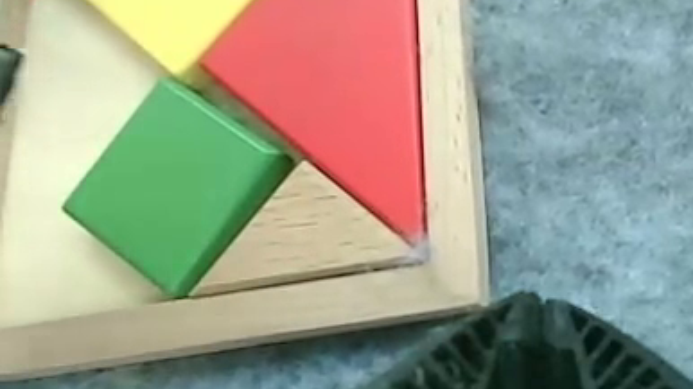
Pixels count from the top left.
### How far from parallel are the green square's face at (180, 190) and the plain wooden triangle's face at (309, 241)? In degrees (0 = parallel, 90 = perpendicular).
1 degree

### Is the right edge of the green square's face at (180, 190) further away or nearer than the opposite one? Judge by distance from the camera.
nearer

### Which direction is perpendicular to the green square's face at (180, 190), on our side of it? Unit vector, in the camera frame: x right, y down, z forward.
x=-0.45, y=-0.26, z=-0.86

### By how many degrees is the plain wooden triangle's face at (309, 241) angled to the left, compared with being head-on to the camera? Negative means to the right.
29

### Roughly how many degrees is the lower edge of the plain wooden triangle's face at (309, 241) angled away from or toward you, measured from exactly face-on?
13 degrees toward

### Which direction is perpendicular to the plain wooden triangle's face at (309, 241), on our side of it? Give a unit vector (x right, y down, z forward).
x=-0.44, y=-0.25, z=-0.86

